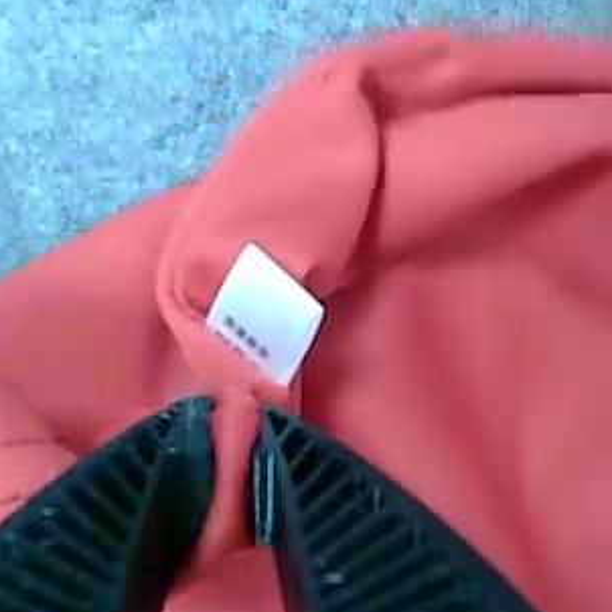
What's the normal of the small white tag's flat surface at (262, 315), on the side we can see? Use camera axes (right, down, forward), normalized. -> (0.10, 0.14, -0.98)
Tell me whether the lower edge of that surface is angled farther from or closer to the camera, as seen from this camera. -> farther from the camera
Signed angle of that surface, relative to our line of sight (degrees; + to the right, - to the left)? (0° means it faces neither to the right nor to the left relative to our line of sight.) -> 3
